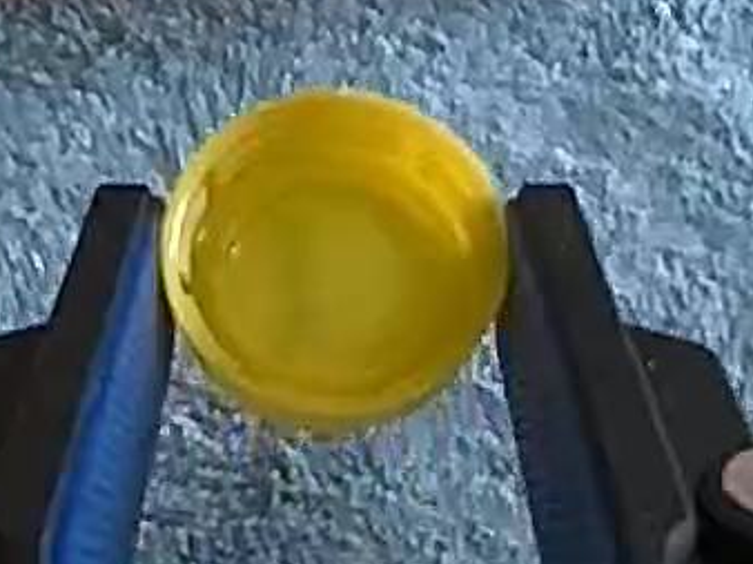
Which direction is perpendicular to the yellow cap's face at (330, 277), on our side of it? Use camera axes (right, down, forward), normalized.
(0.17, -0.25, -0.95)
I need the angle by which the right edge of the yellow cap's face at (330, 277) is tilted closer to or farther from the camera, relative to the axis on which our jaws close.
farther by 7°
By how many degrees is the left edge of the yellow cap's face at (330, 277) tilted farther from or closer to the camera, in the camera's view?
closer by 8°
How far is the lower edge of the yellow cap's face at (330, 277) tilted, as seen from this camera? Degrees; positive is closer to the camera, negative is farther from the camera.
15
